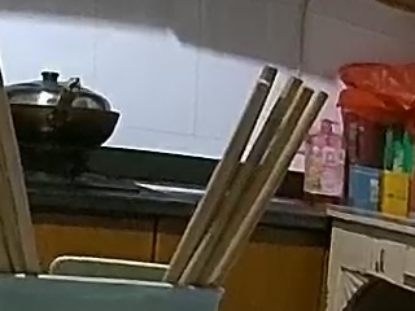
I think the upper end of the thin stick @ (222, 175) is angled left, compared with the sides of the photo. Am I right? No.
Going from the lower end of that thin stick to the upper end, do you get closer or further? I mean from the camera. Closer.
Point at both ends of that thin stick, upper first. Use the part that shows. (273, 67) and (169, 282)
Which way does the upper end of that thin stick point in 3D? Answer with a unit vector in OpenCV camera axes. (0.43, -0.87, -0.24)
